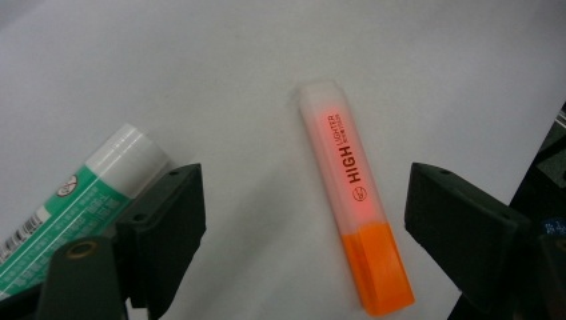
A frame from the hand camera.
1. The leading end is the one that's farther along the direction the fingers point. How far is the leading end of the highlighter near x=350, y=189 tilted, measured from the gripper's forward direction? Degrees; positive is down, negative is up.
-61
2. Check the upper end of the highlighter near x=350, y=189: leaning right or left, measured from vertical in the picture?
Left.
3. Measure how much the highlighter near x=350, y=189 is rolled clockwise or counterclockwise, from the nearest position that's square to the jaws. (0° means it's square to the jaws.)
Counterclockwise by 17 degrees.
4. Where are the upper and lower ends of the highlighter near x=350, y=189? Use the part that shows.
x=316, y=79 and x=388, y=314
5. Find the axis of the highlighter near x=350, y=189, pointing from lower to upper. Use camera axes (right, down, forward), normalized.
(-0.25, -0.95, 0.19)
